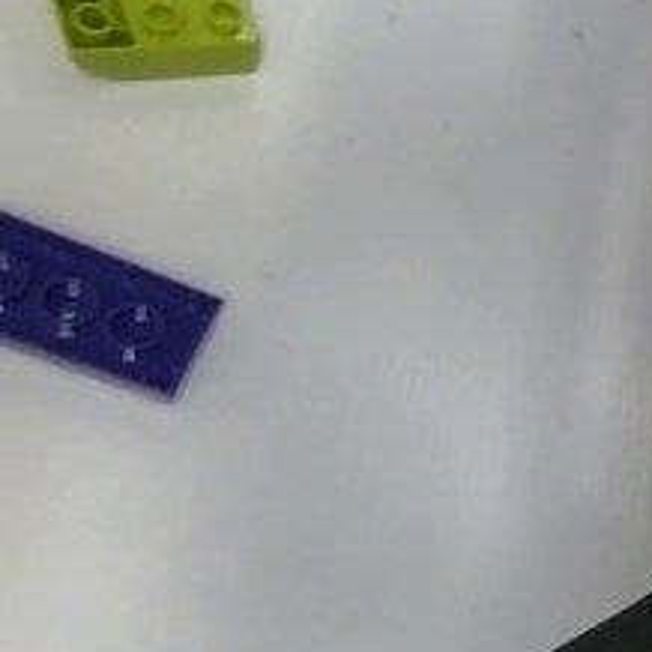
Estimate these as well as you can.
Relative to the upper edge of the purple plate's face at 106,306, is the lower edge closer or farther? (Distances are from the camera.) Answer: closer
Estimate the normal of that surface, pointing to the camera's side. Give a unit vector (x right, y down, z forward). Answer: x=0.08, y=-0.21, z=-0.97
